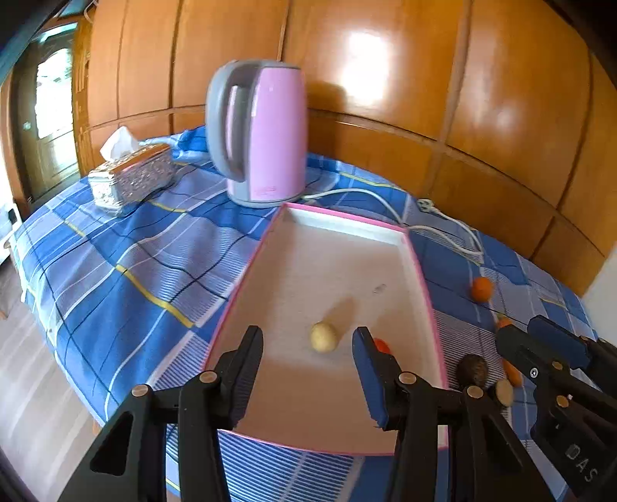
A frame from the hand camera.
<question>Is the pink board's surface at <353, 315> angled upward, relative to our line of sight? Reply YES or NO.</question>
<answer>YES</answer>
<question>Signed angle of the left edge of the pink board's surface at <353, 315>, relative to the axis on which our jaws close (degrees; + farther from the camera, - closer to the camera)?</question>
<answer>-7</answer>
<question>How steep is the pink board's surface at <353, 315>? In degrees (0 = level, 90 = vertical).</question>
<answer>1°.</answer>
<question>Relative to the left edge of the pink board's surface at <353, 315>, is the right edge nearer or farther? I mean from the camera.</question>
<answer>Farther.</answer>
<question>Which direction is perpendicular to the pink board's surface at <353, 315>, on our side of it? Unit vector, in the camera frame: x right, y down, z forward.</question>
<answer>(0.15, -0.78, -0.61)</answer>
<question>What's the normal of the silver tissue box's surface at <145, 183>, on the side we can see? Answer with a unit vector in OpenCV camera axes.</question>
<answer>(0.95, 0.26, -0.16)</answer>
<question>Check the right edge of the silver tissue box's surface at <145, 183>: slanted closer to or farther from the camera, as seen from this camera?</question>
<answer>Farther.</answer>
